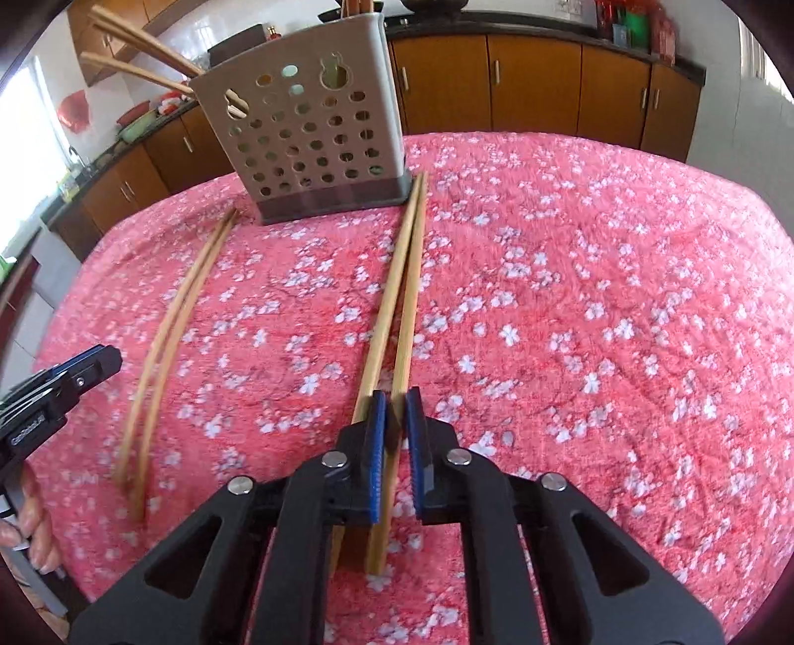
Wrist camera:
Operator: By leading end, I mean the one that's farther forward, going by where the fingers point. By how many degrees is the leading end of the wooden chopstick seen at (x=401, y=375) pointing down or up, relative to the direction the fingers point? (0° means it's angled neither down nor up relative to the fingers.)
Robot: Up by 41°
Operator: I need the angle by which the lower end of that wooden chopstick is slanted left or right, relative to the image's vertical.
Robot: Left by 7°
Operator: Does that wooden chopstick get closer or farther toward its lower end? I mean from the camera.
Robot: Closer
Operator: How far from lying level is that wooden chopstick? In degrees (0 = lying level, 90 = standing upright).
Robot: 0°
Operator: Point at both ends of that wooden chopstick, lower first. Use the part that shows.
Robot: (x=375, y=575) and (x=424, y=172)
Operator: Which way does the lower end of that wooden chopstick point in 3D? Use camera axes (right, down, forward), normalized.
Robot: x=-0.12, y=0.82, z=-0.56
